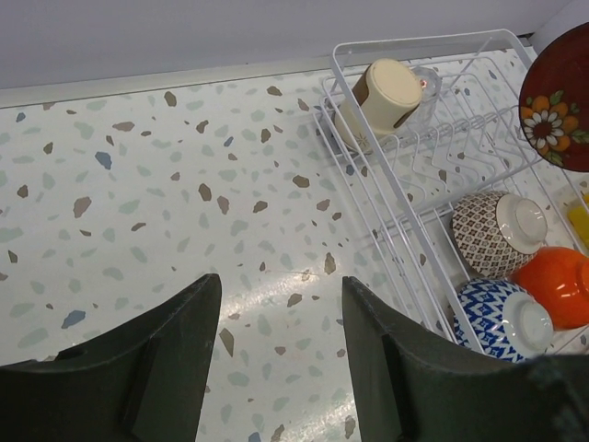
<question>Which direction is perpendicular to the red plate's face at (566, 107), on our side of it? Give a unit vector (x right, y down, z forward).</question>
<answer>[-0.85, 0.24, -0.47]</answer>
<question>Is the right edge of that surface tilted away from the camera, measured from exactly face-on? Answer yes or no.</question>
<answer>no</answer>
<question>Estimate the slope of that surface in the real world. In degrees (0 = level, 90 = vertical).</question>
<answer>86°</answer>
